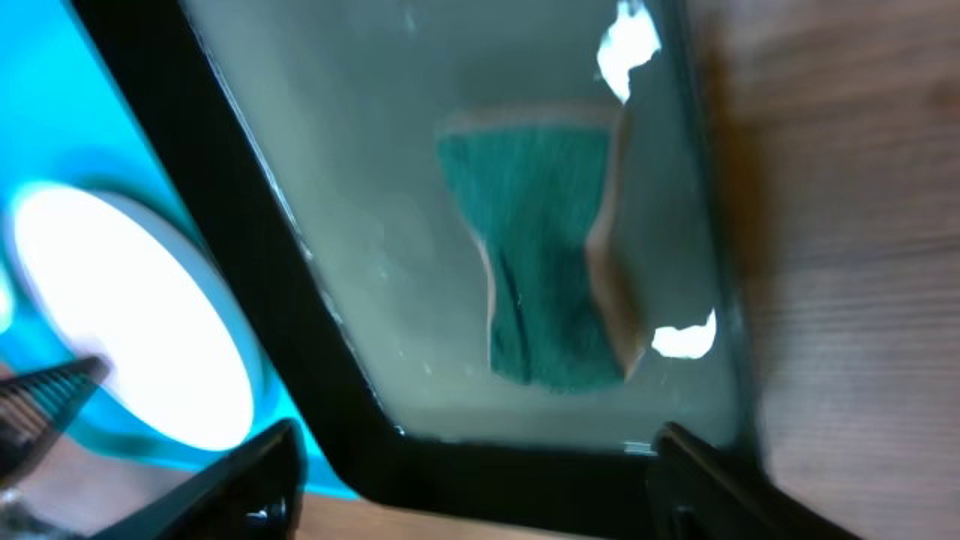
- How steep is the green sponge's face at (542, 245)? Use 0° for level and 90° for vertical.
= 16 deg
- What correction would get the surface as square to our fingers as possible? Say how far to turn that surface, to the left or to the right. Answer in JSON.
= {"turn": "right", "degrees": 7}
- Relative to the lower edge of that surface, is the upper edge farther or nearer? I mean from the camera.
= nearer
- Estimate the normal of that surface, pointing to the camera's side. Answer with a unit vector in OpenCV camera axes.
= [-0.13, 0.39, -0.91]
